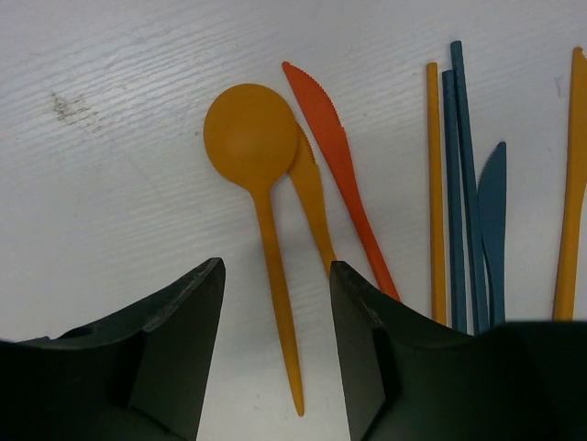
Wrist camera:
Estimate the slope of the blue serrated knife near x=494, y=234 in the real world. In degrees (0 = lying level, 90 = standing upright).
0 degrees
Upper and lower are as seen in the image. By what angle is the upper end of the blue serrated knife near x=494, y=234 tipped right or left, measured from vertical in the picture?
left by 2 degrees
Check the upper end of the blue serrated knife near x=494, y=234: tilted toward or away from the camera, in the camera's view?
toward the camera
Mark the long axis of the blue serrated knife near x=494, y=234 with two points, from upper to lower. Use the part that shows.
x=491, y=143 and x=497, y=327
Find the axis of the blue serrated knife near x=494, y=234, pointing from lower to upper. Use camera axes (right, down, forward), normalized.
(-0.18, -0.95, -0.25)
